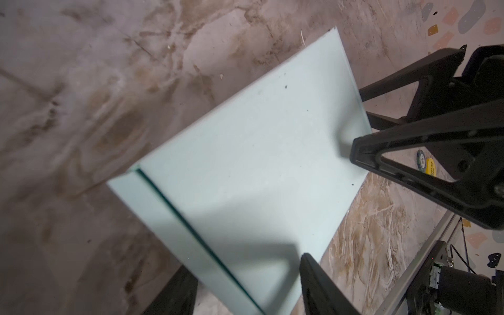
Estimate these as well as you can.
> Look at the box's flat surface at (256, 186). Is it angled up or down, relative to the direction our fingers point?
Up.
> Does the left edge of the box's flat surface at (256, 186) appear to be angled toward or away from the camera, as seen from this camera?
Toward the camera.
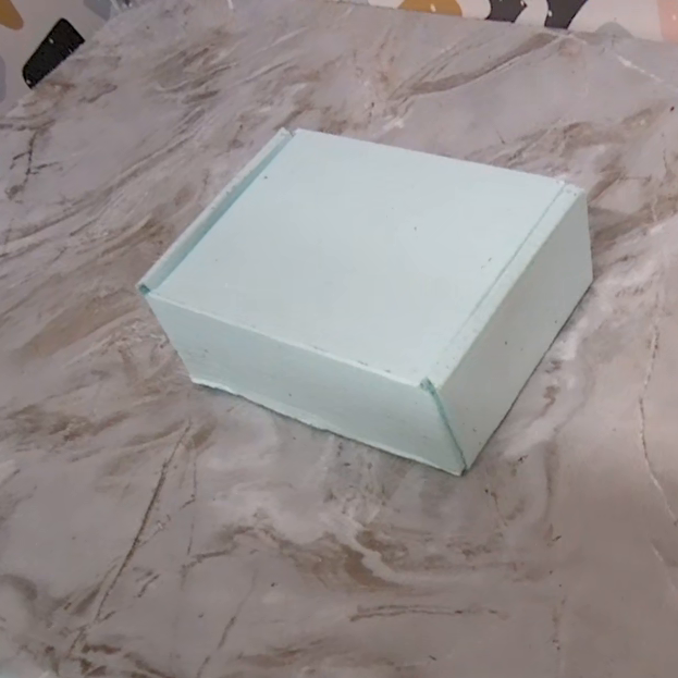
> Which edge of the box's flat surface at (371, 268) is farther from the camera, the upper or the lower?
The upper edge.
